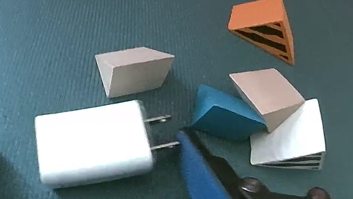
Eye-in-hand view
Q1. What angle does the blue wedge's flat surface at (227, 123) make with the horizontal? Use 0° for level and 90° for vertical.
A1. 86°.

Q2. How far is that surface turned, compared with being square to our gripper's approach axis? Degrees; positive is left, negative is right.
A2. 26

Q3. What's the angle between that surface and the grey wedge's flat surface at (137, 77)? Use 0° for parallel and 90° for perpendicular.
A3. 36°.

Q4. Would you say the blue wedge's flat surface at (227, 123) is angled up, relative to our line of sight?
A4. No.

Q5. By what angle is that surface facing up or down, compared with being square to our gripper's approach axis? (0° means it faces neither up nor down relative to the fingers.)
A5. 32° down.

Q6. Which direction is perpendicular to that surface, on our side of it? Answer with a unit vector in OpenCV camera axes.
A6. [-0.16, 0.79, -0.59]

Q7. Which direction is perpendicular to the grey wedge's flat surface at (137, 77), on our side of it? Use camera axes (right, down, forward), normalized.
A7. [0.44, 0.79, -0.43]

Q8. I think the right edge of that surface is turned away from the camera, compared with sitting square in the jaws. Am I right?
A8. Yes.

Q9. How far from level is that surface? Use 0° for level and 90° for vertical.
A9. 82°.

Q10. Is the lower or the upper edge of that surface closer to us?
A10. The upper edge.

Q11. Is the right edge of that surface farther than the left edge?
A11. Yes.

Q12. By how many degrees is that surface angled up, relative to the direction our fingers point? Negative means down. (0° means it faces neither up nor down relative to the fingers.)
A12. -30

